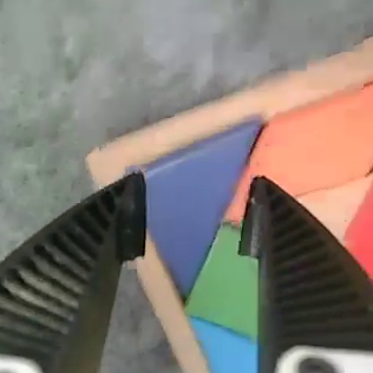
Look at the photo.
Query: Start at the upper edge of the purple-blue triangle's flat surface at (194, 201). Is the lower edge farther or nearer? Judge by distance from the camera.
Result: Farther.
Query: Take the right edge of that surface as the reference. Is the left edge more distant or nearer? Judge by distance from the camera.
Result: More distant.
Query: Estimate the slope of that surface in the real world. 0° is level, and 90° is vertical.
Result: 2 deg.
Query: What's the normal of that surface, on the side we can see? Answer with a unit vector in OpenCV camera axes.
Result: x=-0.15, y=0.41, z=-0.90
